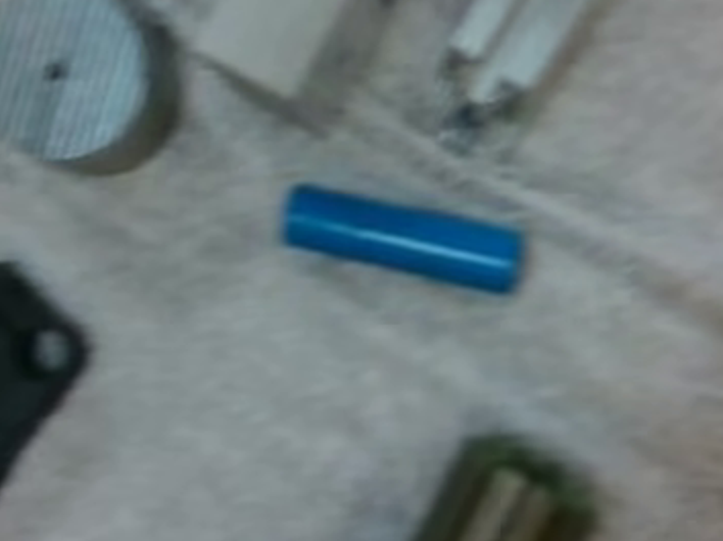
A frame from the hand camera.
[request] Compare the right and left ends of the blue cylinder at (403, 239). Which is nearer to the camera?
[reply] Right
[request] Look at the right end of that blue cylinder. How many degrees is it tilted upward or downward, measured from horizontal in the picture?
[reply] Down by 12 degrees
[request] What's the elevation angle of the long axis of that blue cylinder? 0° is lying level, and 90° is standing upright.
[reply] 0 degrees
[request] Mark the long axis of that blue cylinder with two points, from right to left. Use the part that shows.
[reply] (522, 265) and (284, 213)
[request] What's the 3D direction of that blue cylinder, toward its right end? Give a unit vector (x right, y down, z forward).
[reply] [0.96, 0.21, -0.20]
